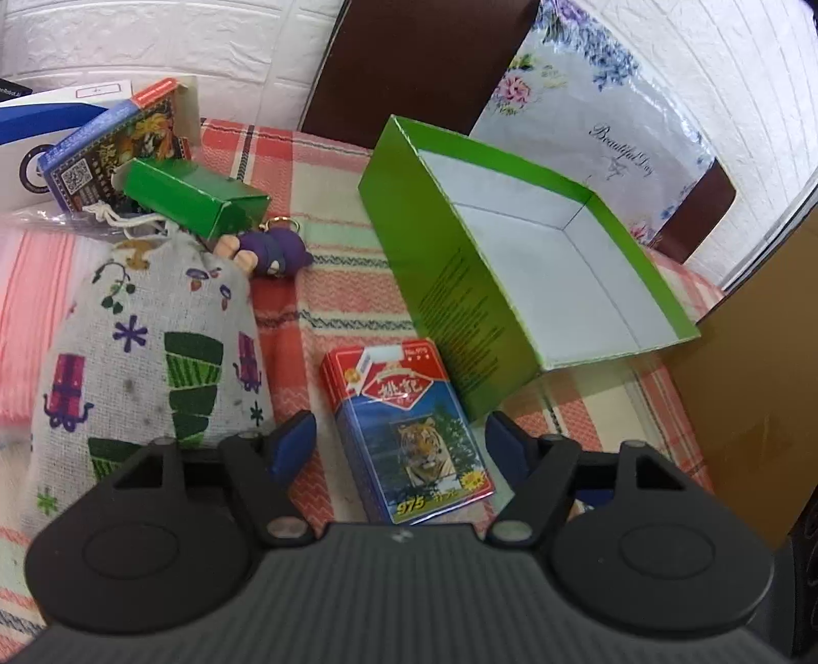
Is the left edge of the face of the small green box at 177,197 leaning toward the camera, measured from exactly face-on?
no

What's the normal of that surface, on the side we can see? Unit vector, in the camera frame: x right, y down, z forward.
x=-0.12, y=0.29, z=-0.95

